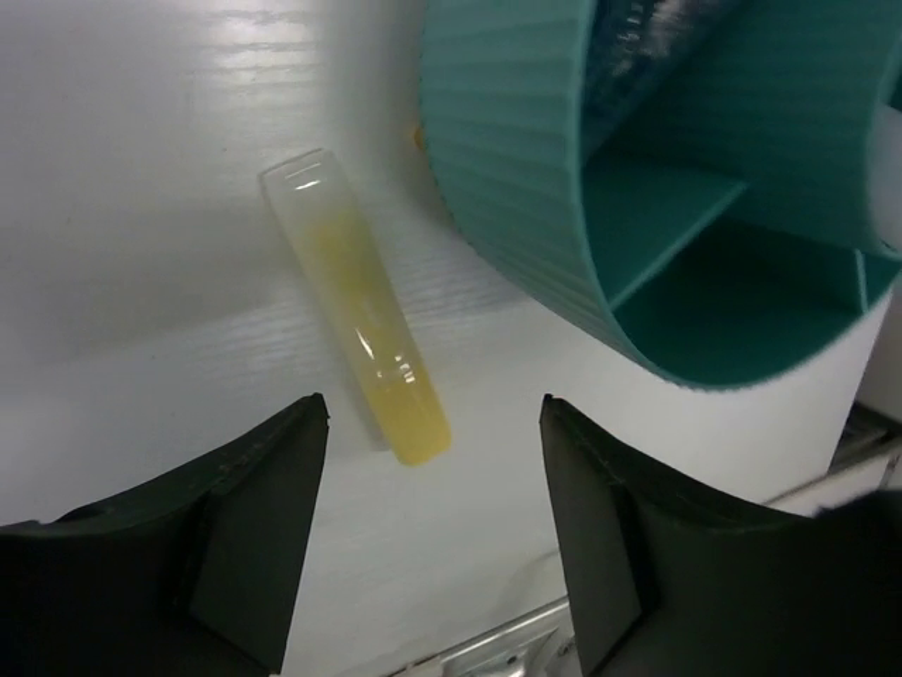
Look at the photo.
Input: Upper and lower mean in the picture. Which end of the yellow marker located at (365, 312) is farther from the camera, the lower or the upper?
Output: Lower
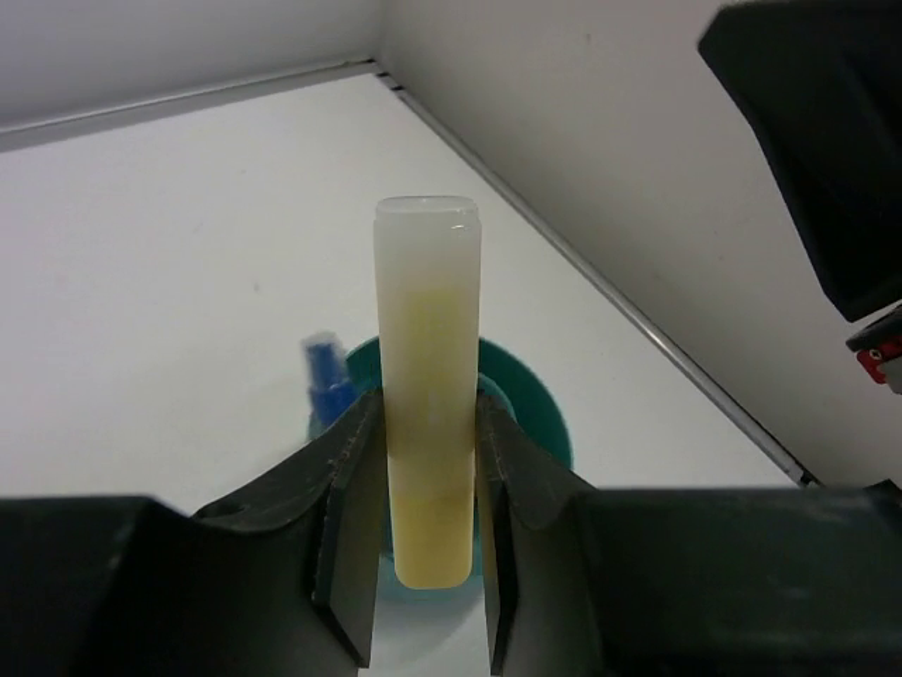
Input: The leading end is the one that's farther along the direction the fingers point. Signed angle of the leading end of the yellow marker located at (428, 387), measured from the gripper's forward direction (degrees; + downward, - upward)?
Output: -62
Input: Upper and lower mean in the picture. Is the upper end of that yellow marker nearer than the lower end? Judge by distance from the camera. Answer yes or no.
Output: Yes
